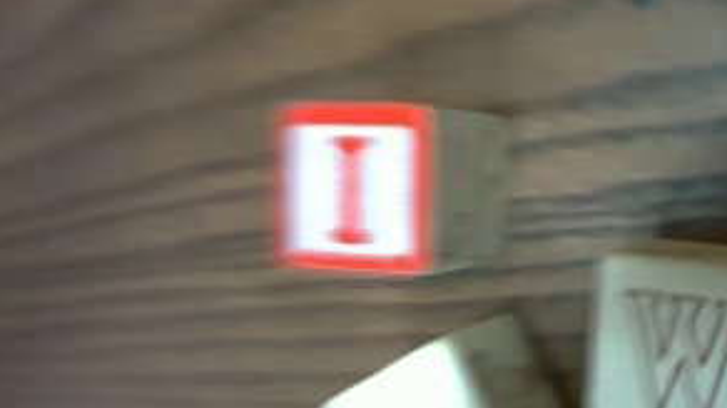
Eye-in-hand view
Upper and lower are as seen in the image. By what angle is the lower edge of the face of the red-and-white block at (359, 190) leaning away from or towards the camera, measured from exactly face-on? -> away from the camera by 1°
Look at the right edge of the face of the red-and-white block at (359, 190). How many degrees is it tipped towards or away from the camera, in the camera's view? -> towards the camera by 35°
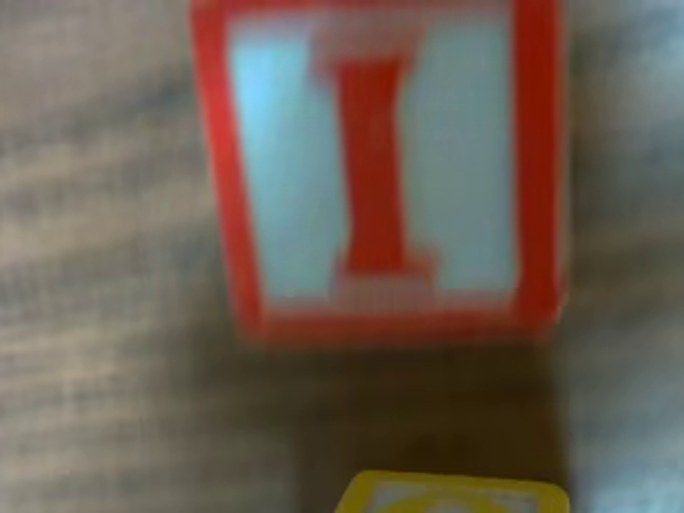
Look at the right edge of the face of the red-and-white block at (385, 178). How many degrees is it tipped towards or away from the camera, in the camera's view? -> towards the camera by 10°
